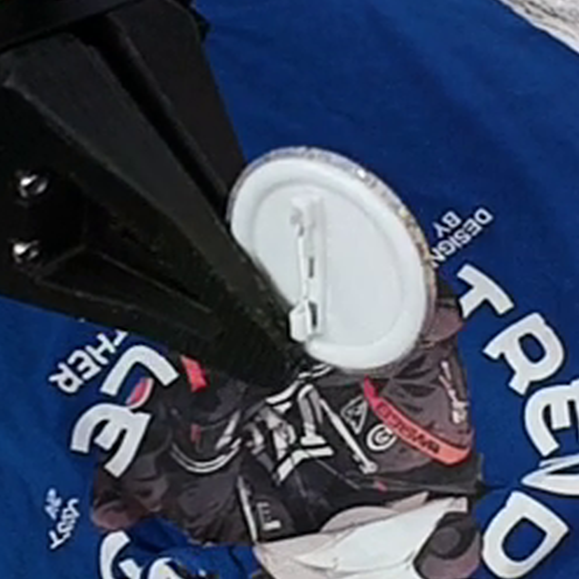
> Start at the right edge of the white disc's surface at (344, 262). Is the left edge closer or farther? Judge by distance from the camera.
Farther
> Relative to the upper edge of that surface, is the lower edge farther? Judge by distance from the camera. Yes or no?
Yes
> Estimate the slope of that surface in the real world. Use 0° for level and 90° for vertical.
60 degrees
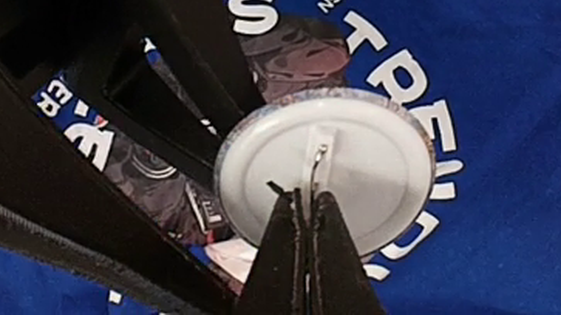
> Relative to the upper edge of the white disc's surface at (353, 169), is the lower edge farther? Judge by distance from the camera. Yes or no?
Yes
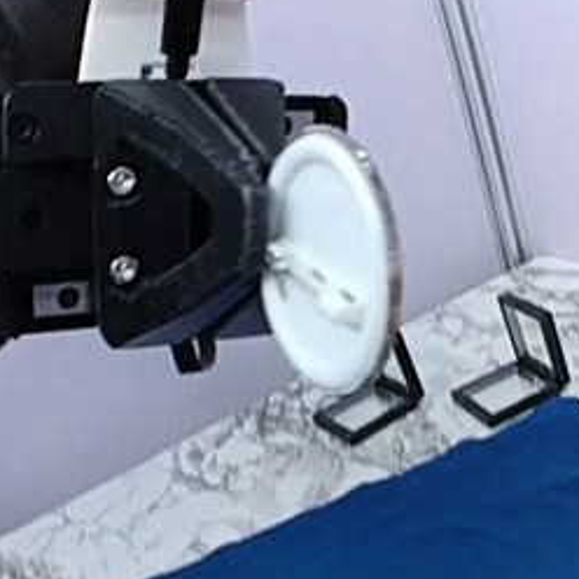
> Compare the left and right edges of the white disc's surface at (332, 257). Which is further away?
The left edge
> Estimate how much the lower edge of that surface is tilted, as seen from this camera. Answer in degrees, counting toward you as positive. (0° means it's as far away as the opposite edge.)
-7
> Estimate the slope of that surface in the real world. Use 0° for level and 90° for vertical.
71 degrees
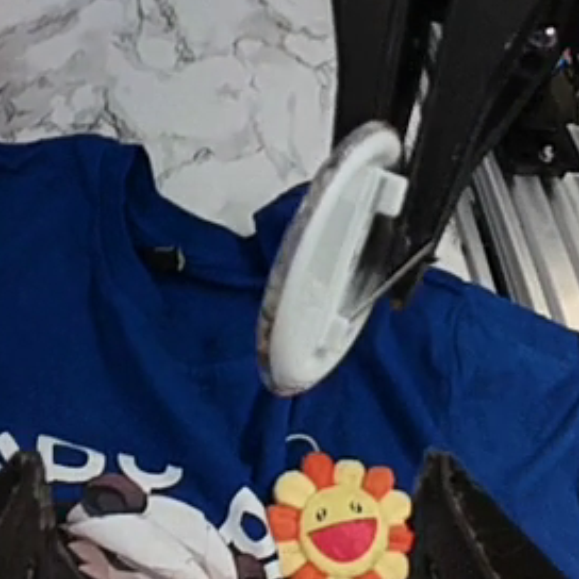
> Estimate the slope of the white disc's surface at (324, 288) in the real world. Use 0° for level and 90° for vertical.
57 degrees
